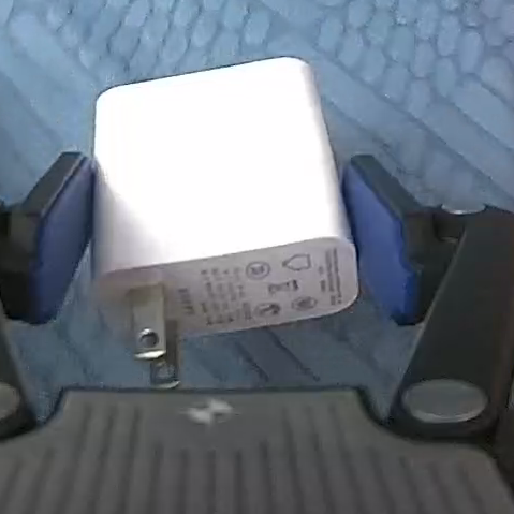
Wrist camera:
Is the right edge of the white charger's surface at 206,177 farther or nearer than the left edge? Nearer.
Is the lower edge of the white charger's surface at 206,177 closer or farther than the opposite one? Closer.
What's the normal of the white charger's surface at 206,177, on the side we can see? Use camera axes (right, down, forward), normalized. (-0.14, -0.50, -0.86)
